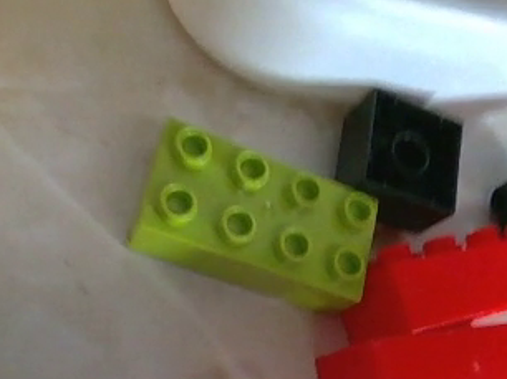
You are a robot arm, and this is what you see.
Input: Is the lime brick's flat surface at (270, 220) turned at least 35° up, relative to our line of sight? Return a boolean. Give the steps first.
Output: Normal (right, down, forward): [0.34, -0.37, -0.86]
Result: False
